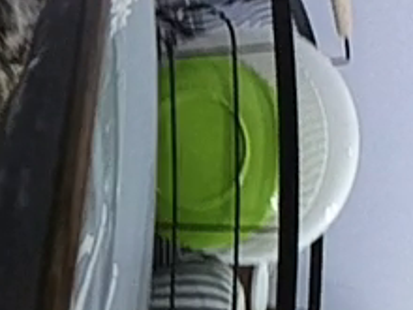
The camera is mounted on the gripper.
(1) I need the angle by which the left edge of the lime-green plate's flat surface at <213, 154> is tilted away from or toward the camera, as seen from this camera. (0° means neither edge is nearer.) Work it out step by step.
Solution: Normal (right, down, forward): x=-0.25, y=-0.02, z=-0.97
Result: 14 deg away
